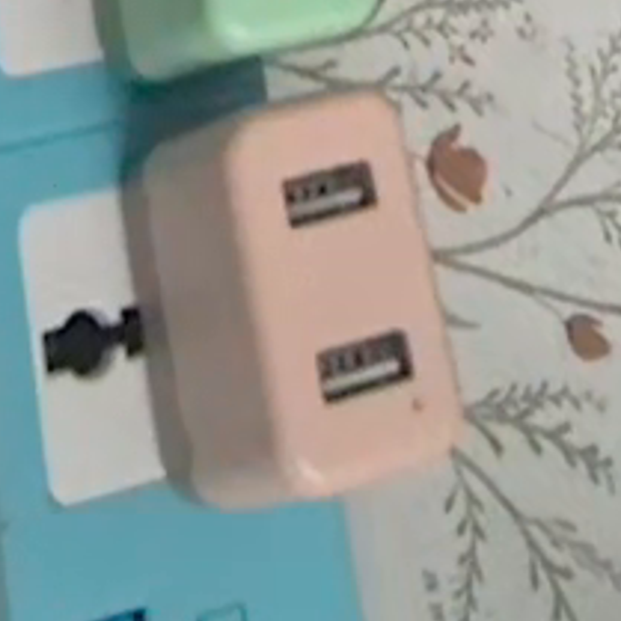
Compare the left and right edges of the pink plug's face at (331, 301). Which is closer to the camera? The left edge.
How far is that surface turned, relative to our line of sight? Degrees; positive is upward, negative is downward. 2
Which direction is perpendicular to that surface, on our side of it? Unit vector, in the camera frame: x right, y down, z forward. (0.36, -0.03, -0.93)
